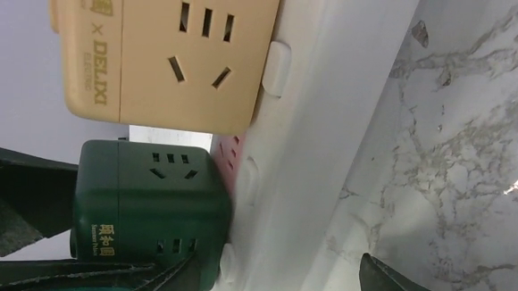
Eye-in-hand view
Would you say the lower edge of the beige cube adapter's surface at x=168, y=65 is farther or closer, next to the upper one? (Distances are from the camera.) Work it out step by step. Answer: Normal (right, down, forward): (0.21, 0.41, -0.89)
Result: Farther.
